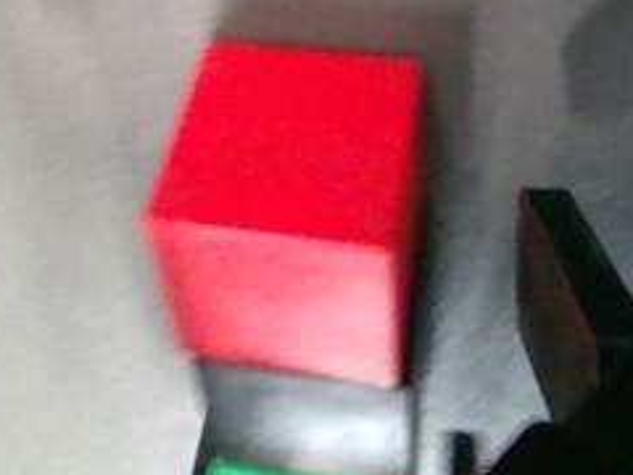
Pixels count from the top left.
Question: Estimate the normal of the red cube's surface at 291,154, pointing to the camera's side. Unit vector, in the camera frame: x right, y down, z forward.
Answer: [-0.02, -0.58, -0.81]

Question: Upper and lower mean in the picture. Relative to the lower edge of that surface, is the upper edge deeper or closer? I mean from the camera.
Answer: deeper

